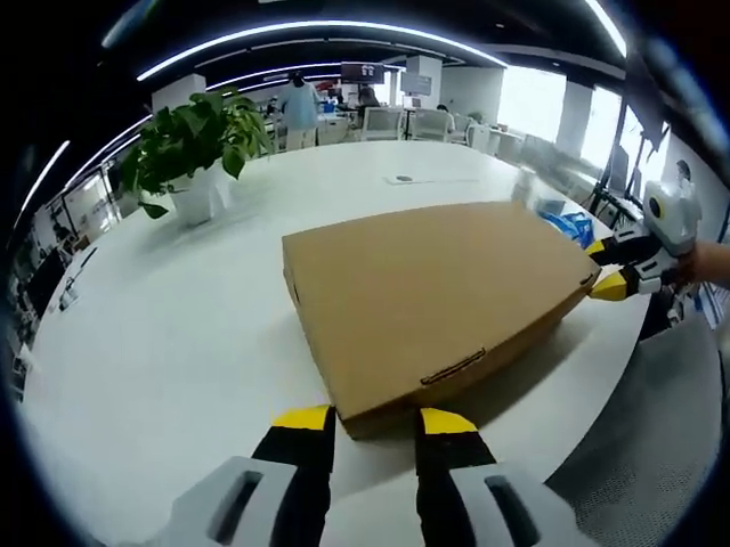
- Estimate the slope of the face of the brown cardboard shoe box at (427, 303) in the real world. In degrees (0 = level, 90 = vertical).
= 1°.
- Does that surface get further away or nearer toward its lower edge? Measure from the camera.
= Nearer.
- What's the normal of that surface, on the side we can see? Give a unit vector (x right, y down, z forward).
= [-0.02, -0.75, -0.66]
